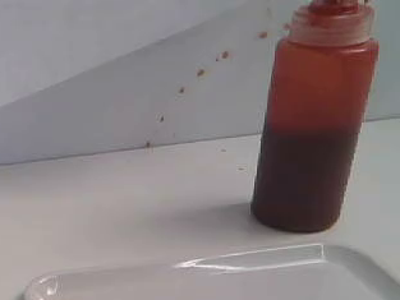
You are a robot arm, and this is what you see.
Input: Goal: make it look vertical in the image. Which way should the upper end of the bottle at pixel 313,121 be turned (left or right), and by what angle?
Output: Turn it 12 degrees left
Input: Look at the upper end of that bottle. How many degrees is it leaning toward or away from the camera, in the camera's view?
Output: 17 degrees toward
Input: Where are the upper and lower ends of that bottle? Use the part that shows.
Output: 338,0 and 290,231
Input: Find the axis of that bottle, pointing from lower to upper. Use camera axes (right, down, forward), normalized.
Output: [0.08, -0.94, -0.33]
